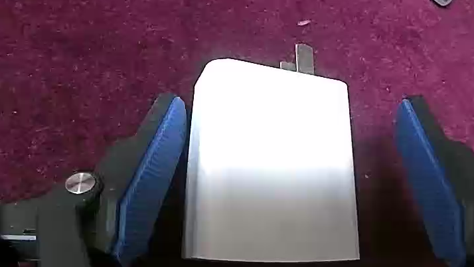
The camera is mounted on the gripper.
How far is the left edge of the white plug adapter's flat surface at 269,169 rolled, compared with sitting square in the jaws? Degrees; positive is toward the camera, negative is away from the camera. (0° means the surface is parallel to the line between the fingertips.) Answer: 20
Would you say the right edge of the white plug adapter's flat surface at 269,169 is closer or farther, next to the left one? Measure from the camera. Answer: farther
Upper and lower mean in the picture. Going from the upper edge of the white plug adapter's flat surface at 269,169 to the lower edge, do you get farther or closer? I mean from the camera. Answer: closer
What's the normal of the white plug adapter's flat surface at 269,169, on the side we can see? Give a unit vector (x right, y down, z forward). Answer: x=0.25, y=-0.32, z=-0.91
